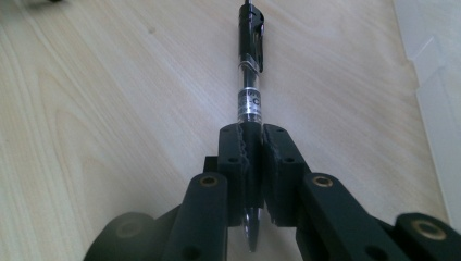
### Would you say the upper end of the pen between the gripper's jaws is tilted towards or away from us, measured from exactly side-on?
away

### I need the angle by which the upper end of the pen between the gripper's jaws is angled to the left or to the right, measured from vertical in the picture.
left by 2 degrees

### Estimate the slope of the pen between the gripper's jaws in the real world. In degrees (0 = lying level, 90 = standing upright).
3 degrees

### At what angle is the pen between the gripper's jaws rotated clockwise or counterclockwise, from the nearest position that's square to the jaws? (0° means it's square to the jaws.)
0 degrees

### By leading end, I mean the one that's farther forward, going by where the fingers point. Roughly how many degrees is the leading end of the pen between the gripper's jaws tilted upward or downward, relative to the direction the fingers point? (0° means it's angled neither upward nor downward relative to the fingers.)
up by 49 degrees

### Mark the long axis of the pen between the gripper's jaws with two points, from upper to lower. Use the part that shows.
x=247, y=0 and x=256, y=251

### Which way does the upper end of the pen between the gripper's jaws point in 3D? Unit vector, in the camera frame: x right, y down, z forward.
[0.01, -0.92, 0.39]

